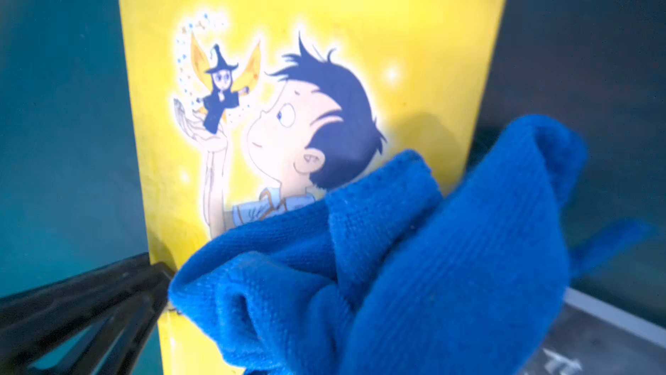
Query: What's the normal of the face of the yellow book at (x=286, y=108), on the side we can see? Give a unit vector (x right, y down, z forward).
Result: [-0.31, 0.16, -0.94]
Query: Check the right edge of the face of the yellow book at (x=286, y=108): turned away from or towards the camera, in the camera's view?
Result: Towards the camera
